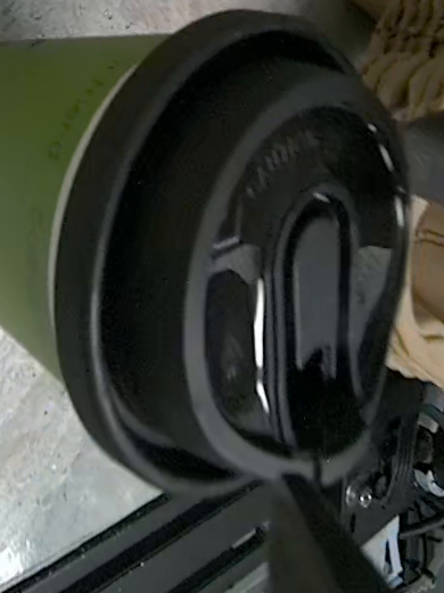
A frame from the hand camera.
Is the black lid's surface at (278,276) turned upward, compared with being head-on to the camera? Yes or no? no
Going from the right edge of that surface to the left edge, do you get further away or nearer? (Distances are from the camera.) nearer
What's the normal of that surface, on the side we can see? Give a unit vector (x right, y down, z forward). (0.72, 0.26, -0.65)
